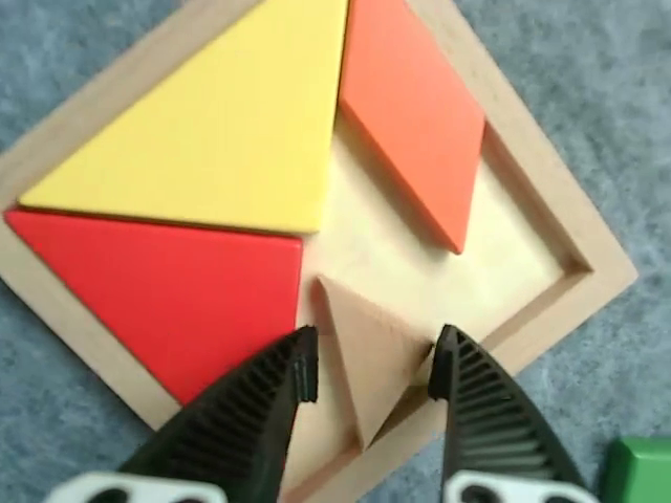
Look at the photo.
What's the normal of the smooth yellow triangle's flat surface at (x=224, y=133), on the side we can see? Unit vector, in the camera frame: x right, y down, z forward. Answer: [0.08, 0.14, -0.99]
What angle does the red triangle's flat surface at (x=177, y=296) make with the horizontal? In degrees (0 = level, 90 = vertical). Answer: 2°
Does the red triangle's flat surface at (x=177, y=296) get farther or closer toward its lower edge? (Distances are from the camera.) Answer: farther
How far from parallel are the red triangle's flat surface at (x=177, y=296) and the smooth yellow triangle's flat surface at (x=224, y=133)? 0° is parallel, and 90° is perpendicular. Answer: 2°
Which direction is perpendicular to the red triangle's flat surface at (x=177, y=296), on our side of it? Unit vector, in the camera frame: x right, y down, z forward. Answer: [0.08, 0.17, -0.98]
